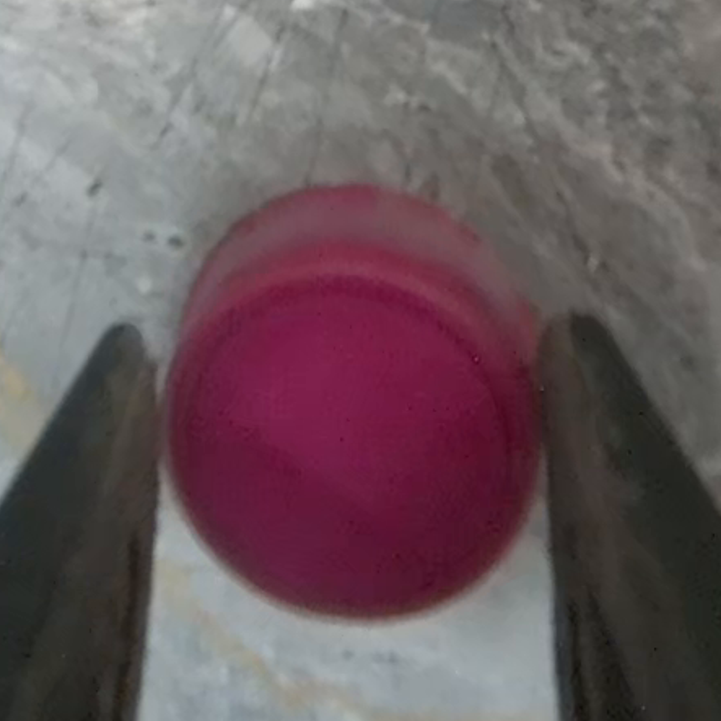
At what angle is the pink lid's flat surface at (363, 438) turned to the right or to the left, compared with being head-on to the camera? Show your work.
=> Normal (right, down, forward): (-0.05, 0.49, -0.87)
Result: 3 degrees left
